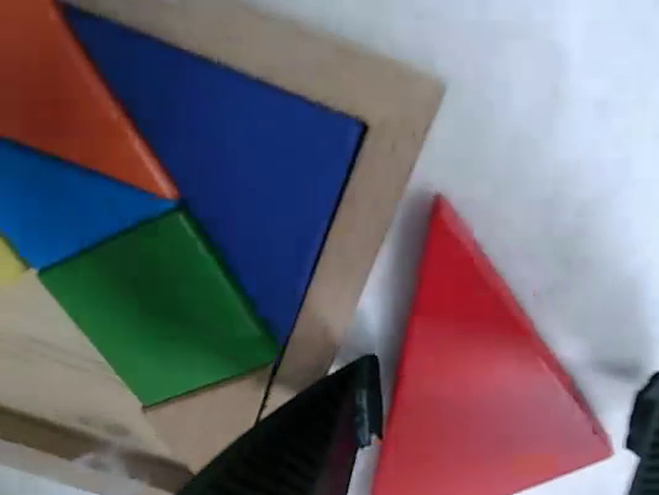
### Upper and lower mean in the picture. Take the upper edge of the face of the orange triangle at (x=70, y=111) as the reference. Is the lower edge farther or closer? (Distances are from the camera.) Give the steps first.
Normal (right, down, forward): x=-0.17, y=0.37, z=-0.91
Result: farther

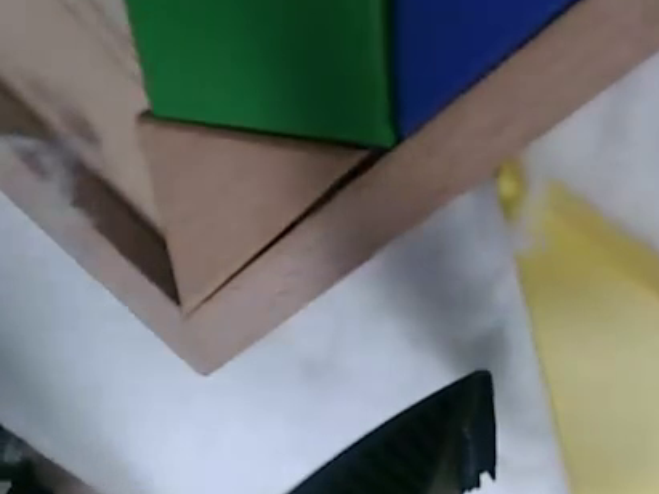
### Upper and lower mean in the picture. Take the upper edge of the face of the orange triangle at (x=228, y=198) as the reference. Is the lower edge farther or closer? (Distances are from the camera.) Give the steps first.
Normal (right, down, forward): x=-0.49, y=0.48, z=-0.73
Result: farther

